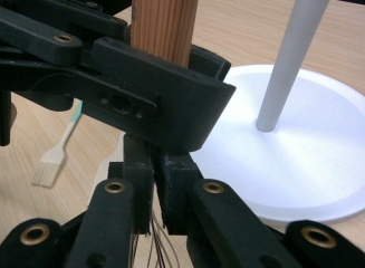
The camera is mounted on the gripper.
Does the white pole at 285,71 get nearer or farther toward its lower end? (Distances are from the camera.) Farther.
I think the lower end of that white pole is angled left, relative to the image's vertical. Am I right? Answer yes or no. Yes.
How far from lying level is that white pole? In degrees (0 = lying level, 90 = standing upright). 85 degrees.
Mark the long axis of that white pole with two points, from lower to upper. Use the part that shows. 263,131 and 312,0
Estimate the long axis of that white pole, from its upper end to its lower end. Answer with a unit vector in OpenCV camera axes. x=0.02, y=0.62, z=0.79
